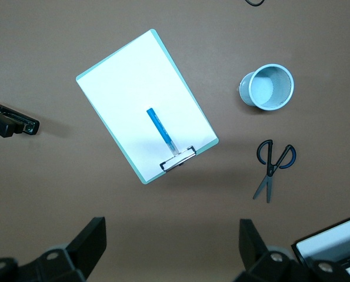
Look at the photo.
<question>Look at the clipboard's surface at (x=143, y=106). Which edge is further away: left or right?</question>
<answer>The left edge</answer>
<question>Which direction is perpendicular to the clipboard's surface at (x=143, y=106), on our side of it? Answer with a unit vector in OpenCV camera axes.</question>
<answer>(-0.07, 0.16, -0.98)</answer>
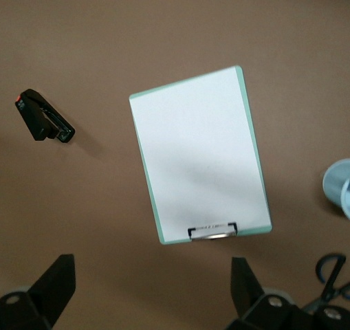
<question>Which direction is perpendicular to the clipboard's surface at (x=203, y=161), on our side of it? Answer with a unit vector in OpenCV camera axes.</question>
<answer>(-0.24, 0.10, -0.97)</answer>
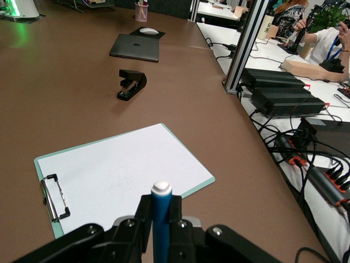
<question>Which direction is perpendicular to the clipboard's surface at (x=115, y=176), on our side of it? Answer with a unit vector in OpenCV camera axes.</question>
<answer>(0.17, -0.77, -0.61)</answer>
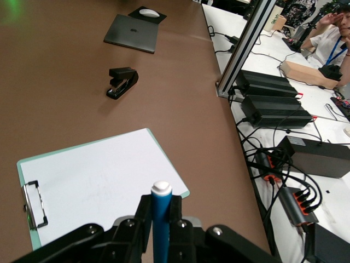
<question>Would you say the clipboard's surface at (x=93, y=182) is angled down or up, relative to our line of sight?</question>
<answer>Up</answer>
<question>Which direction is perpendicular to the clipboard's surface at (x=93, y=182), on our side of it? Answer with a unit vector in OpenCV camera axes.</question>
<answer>(0.26, -0.67, -0.69)</answer>
